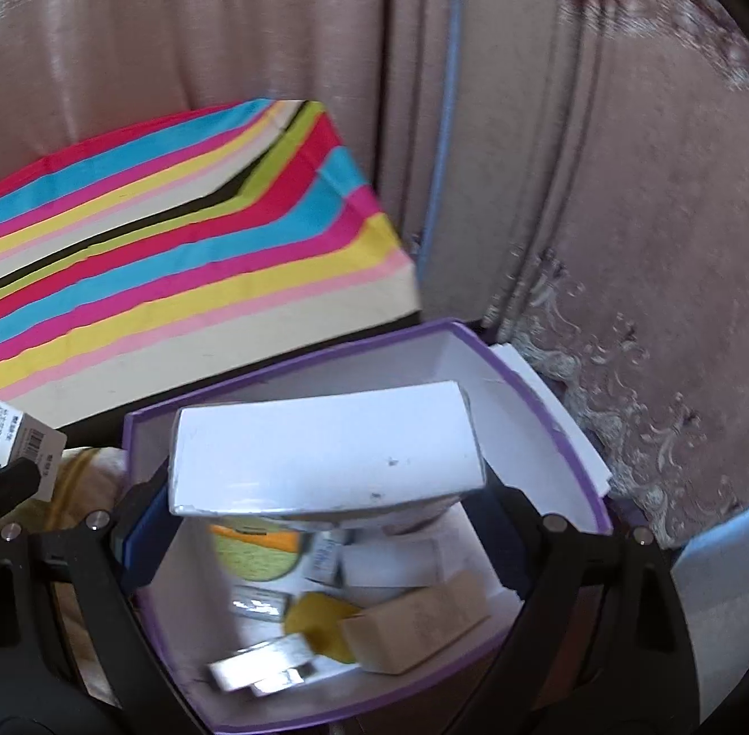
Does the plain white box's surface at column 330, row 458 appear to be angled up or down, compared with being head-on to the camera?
up

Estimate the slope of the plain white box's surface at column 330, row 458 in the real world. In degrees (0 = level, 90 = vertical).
8 degrees

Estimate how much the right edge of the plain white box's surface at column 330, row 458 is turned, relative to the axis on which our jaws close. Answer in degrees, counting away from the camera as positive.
-3

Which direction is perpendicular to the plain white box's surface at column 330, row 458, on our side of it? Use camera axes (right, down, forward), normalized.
x=0.06, y=-0.53, z=-0.85

